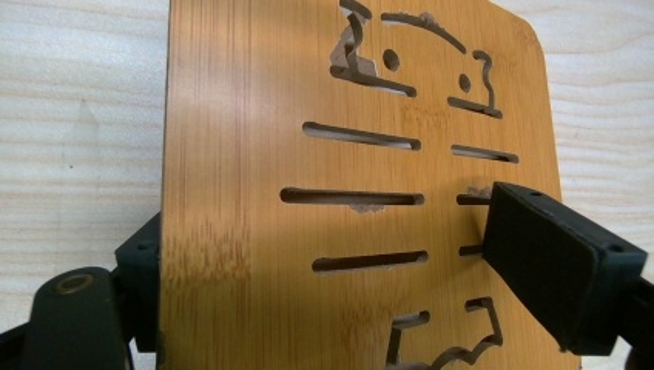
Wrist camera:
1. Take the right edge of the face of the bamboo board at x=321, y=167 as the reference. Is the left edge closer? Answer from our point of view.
Yep
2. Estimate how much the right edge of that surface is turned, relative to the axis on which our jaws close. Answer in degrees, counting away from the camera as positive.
25
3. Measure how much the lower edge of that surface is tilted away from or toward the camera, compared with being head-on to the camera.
12° toward
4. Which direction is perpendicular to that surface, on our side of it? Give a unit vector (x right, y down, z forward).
x=0.42, y=-0.13, z=-0.90
